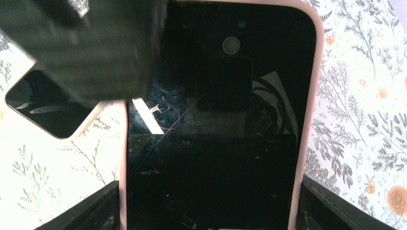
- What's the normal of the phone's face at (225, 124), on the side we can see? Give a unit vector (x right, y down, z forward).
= (-0.02, 0.11, -0.99)
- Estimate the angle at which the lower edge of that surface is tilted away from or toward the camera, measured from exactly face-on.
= 9° away
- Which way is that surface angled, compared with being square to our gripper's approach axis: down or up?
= up
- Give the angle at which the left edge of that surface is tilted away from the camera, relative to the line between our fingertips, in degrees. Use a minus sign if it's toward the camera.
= -1
